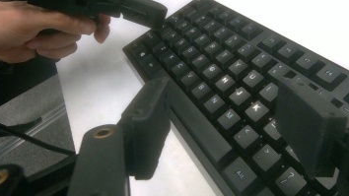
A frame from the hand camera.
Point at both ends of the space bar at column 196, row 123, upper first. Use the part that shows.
column 168, row 86 and column 226, row 162
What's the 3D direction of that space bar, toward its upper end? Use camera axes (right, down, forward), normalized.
[-0.45, -0.60, 0.66]
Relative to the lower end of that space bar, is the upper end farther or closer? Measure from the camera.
Farther.
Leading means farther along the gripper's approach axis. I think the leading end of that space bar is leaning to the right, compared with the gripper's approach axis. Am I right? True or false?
False.
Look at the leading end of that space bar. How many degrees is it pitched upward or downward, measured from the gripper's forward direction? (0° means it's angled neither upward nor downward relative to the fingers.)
Upward by 22°.
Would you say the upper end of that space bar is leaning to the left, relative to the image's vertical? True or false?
True.
